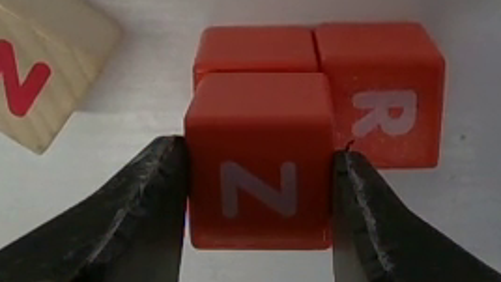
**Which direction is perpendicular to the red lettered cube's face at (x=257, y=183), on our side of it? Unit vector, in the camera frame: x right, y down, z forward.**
(0.04, 0.38, -0.93)

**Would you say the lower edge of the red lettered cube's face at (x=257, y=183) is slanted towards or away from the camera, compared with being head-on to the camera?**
away

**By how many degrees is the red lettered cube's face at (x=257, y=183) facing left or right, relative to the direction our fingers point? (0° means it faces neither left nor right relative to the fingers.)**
6 deg right

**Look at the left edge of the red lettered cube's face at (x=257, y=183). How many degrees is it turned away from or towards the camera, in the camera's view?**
3 deg towards

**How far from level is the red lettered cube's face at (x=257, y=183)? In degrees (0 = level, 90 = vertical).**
4 deg

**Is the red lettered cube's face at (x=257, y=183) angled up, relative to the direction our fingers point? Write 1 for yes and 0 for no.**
1

